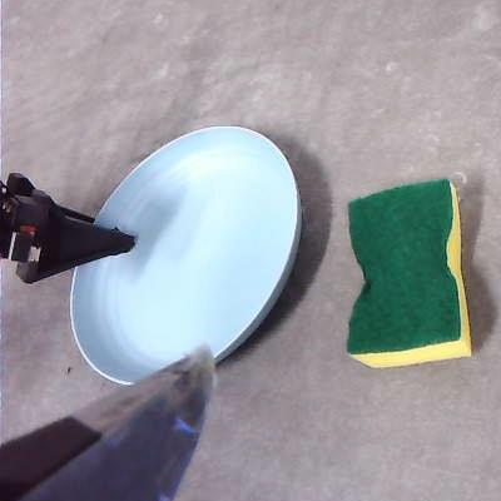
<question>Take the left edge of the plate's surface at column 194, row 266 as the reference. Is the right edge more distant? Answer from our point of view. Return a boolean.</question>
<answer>false</answer>
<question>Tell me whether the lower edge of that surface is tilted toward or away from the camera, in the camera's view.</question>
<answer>toward</answer>
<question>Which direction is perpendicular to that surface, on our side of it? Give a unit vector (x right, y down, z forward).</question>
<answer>(-0.60, -0.37, -0.71)</answer>
